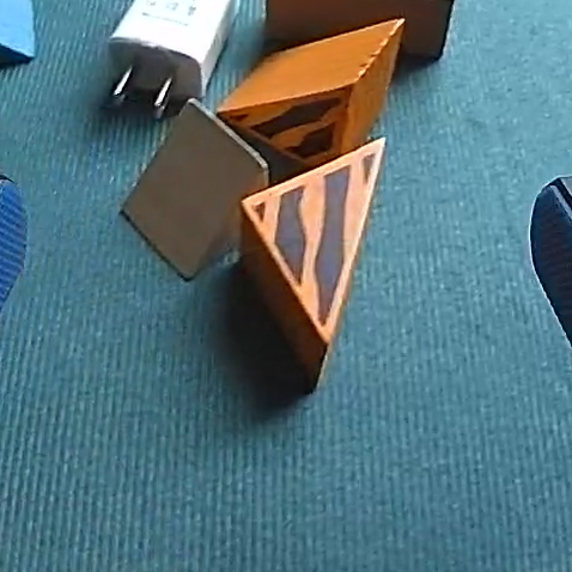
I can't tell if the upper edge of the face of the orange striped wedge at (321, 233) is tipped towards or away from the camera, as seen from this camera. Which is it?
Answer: away
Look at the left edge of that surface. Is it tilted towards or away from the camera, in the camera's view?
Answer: towards
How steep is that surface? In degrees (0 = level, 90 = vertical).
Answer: 4 deg
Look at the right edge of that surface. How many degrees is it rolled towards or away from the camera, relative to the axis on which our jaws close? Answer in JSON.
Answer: {"direction": "away", "degrees": 4}
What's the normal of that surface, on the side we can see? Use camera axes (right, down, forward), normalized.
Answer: [0.09, -0.39, -0.91]
